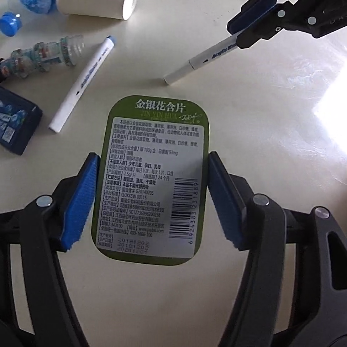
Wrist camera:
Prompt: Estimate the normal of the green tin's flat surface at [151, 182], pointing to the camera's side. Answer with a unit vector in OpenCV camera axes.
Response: [0.09, -0.10, -0.99]

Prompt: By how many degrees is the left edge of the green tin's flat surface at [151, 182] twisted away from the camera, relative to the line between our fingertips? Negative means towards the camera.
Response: 1

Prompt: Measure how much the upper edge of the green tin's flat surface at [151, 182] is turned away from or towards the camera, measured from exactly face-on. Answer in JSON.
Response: {"direction": "away", "degrees": 3}

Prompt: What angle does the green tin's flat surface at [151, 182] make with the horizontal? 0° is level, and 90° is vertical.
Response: 5 deg

